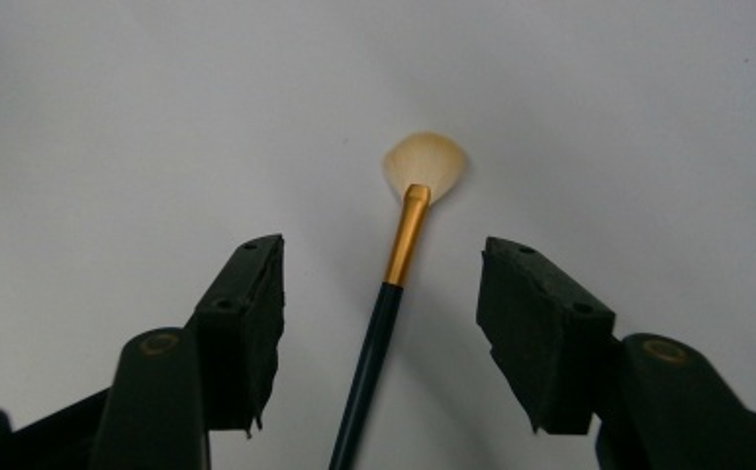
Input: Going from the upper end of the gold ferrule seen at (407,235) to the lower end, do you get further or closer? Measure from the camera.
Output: closer
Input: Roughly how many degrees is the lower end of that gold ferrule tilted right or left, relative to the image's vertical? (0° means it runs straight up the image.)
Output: left by 15°
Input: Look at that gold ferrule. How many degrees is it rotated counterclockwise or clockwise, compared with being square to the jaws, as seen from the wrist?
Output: clockwise by 18°
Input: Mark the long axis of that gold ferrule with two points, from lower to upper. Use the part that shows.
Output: (393,284) and (420,185)
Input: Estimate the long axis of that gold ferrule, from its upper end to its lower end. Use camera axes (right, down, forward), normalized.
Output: (-0.27, 0.95, -0.17)
